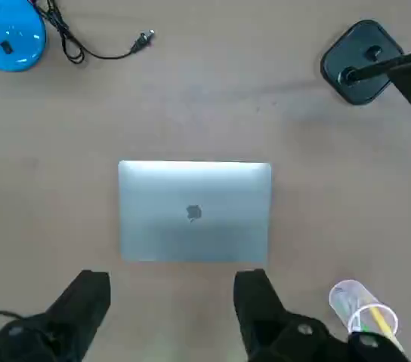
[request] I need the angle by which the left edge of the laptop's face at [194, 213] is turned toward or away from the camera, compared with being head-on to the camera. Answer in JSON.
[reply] {"direction": "away", "degrees": 2}
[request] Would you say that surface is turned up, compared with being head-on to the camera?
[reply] no
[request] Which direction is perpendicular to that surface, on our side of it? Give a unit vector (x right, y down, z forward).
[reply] (0.01, 0.18, -0.98)
